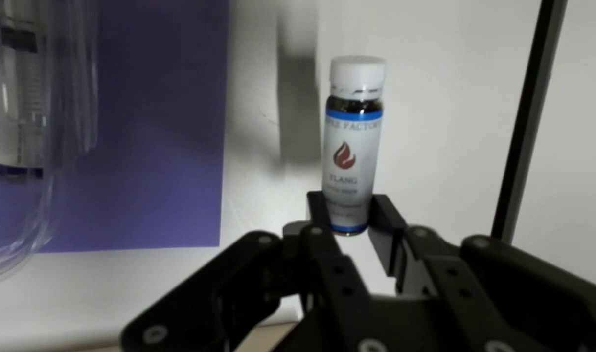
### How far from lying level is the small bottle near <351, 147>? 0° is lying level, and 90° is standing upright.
8°

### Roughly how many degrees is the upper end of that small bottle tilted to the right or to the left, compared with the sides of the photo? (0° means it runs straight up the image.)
5° to the right

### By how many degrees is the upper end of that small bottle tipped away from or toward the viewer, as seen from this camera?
19° toward the viewer

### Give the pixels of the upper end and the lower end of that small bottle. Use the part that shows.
<358, 55> and <344, 235>

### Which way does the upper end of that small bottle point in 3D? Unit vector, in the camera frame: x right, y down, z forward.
[0.02, -0.92, -0.39]

